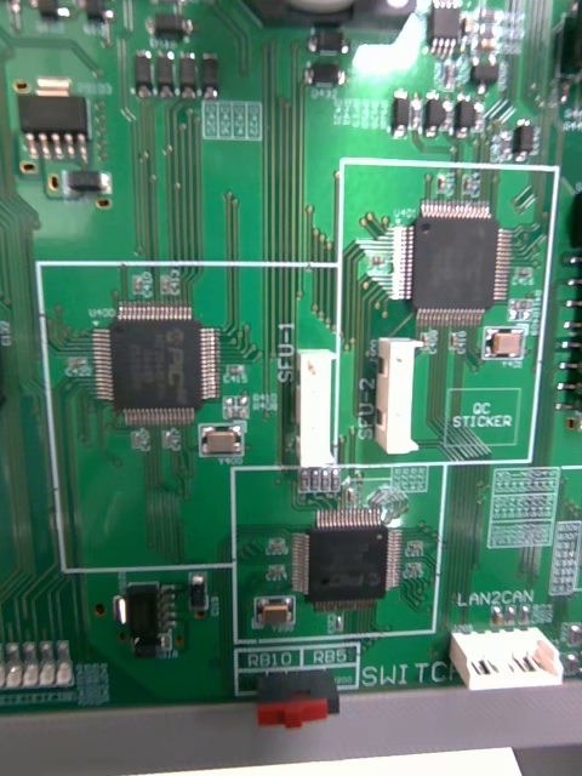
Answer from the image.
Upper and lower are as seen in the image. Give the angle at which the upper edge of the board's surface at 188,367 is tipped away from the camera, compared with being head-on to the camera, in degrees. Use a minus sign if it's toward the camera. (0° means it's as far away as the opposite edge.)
-7

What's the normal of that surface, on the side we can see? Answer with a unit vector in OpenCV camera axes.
(0.10, 0.17, -0.98)

